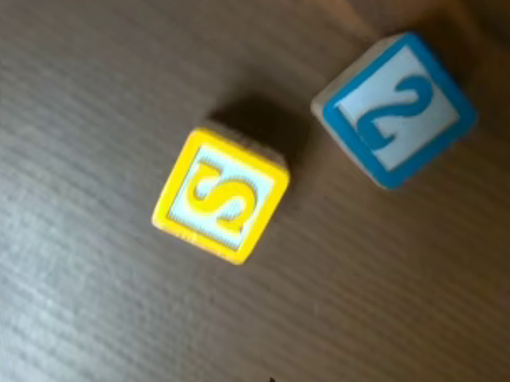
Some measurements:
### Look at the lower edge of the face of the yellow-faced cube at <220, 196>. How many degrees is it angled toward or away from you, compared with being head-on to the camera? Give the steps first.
Normal (right, down, forward): x=-0.01, y=0.20, z=-0.98
Result: away from me by 12°

